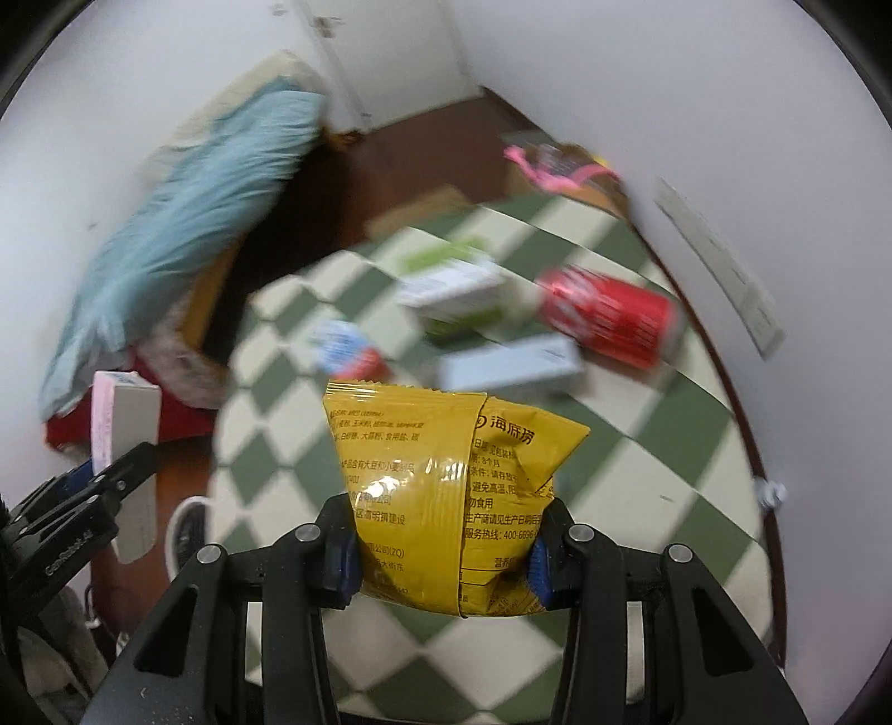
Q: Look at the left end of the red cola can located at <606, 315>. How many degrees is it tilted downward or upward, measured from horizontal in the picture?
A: 23° upward
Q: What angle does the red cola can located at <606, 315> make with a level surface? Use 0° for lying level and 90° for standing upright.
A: 4°
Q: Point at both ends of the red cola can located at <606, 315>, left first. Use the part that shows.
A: <534, 286> and <676, 347>
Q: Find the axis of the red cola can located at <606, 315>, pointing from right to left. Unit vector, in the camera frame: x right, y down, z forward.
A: x=-0.81, y=-0.39, z=0.43
